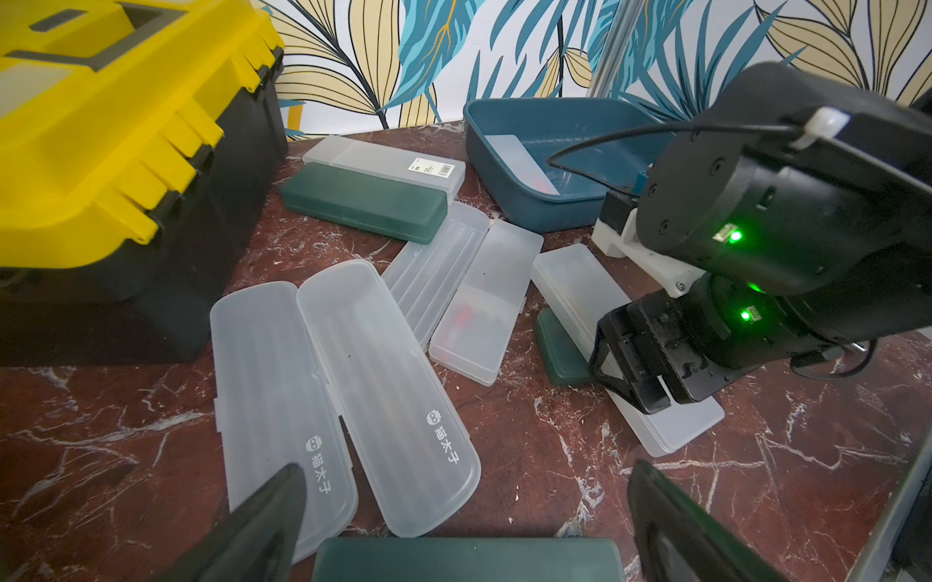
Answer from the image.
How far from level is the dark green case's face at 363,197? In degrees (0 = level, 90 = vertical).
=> 6°
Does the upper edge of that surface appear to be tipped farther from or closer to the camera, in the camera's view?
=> Farther from the camera
